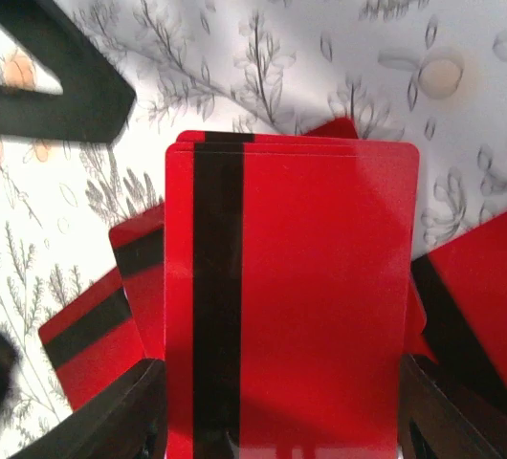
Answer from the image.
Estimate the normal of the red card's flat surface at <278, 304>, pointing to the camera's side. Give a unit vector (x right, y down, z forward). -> x=-0.09, y=0.10, z=-0.99
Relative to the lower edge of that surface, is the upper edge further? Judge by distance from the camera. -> No
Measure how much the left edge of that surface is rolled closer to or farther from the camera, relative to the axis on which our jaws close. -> 0 deg
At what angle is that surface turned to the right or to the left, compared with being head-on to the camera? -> 2 deg left
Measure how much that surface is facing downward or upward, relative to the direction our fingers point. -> 19 deg up
